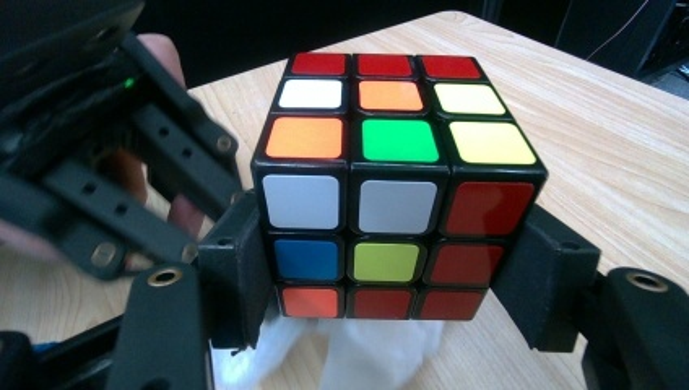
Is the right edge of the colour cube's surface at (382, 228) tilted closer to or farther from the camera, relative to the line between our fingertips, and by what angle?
0 degrees
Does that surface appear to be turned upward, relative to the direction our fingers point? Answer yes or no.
no
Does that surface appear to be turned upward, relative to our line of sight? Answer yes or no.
no
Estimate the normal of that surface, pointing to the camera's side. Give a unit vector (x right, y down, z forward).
x=0.00, y=0.66, z=-0.75
